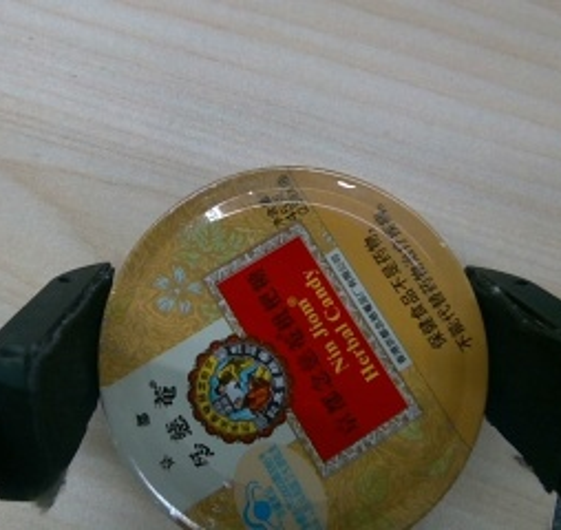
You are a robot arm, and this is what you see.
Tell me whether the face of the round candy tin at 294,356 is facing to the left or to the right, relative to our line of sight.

Right

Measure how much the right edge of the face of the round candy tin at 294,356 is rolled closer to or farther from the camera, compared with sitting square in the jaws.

2° farther

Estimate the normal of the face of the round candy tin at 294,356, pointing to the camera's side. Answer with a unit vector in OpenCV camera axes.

x=0.12, y=-0.18, z=-0.98

